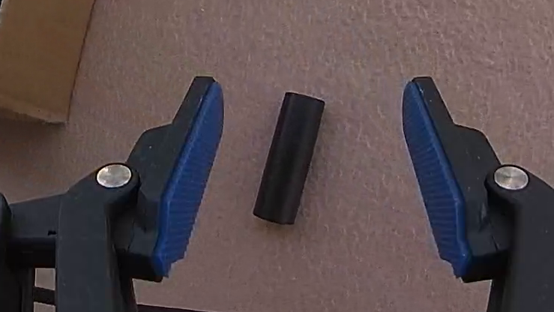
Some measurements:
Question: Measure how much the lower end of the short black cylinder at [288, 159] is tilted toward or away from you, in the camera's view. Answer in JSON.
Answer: {"direction": "away", "degrees": 2}

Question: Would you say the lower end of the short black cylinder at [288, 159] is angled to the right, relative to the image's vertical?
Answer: no

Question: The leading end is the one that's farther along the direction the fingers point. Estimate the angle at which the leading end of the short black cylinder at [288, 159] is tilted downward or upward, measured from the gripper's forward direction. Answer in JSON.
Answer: {"direction": "up", "degrees": 53}

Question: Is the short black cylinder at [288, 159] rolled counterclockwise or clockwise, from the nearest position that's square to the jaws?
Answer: CW

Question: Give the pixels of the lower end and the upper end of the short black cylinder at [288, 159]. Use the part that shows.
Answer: [272, 222] and [305, 95]

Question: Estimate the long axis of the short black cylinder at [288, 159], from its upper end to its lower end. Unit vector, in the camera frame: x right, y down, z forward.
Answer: [-0.26, 0.97, 0.04]

